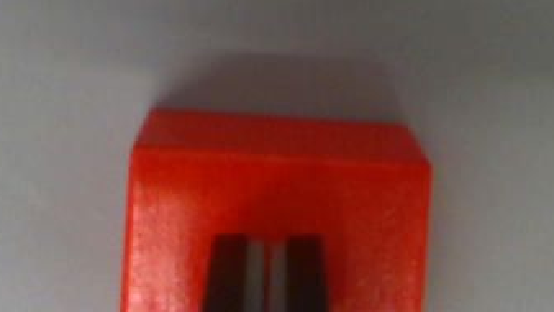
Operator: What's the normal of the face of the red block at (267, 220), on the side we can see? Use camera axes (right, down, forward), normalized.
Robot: x=0.04, y=0.23, z=-0.97
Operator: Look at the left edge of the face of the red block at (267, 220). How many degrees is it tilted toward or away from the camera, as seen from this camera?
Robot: 2 degrees toward
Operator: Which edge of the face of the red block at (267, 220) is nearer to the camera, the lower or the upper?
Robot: Upper
